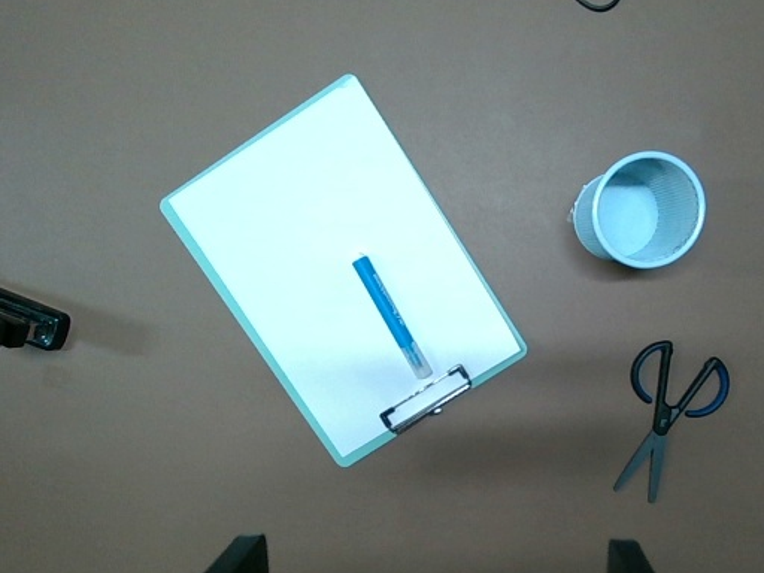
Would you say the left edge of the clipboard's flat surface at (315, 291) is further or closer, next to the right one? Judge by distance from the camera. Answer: Further.
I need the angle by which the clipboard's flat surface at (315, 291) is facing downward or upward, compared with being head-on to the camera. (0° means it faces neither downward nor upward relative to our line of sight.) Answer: 2 deg down.
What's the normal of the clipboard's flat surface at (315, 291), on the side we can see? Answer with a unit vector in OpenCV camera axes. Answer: [-0.16, 0.03, -0.99]
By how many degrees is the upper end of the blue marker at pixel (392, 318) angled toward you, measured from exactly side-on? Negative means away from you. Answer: 4
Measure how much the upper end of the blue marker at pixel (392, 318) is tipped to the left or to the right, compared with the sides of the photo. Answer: 29 deg left.
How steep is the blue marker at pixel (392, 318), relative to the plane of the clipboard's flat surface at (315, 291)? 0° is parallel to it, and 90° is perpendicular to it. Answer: 4 deg.
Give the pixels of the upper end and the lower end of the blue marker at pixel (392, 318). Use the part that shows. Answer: (358, 258) and (426, 377)
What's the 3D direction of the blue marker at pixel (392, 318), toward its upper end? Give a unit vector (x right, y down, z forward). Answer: [-0.48, -0.88, -0.01]
